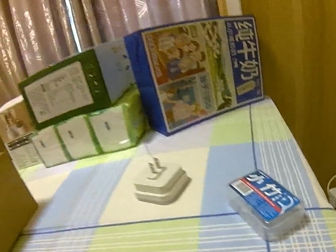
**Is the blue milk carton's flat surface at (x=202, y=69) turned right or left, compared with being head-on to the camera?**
right

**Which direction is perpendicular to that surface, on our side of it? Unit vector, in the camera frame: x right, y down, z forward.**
(0.45, 0.21, -0.87)

